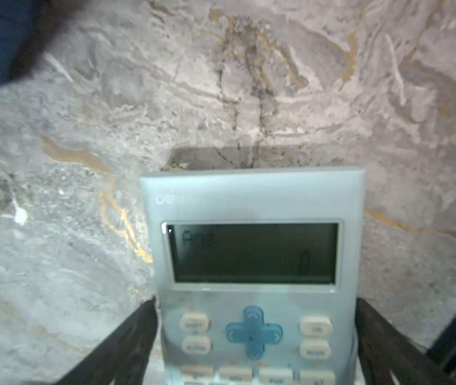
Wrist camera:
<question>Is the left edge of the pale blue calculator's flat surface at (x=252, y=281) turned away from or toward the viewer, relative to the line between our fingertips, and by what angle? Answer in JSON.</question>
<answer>{"direction": "away", "degrees": 4}</answer>
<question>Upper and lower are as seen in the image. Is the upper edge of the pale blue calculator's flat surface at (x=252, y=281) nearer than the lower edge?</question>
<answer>Yes.</answer>
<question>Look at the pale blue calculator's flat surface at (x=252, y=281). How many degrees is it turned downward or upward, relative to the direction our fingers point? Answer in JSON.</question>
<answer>{"direction": "up", "degrees": 15}</answer>
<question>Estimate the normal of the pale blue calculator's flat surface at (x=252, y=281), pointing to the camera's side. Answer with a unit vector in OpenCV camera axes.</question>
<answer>x=-0.18, y=0.23, z=-0.96</answer>
